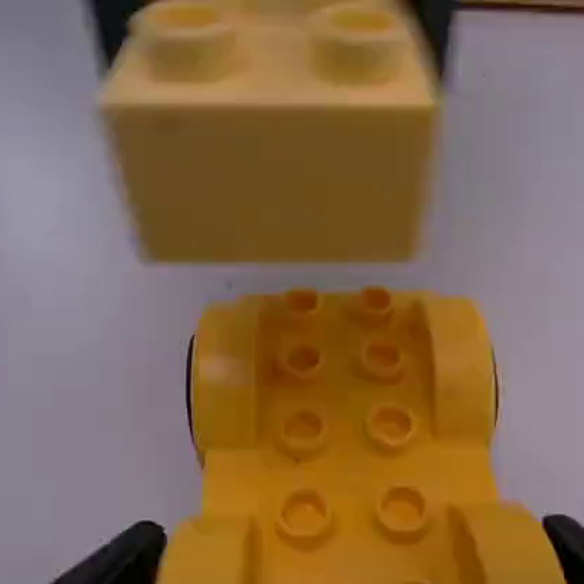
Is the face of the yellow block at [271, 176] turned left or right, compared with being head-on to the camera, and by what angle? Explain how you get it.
Normal (right, down, forward): x=-0.01, y=0.59, z=-0.80
Result: Left by 3 deg.

